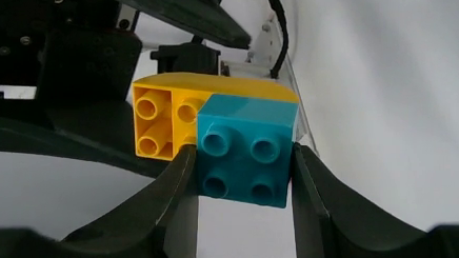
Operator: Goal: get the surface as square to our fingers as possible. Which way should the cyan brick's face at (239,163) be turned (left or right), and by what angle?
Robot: turn it right by 7°
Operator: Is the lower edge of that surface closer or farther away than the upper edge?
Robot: farther away
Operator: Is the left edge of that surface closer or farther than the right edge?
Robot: farther
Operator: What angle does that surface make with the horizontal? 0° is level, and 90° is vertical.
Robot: 64°
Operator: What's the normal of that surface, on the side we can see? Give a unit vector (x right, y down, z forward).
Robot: [-0.16, 0.39, -0.91]
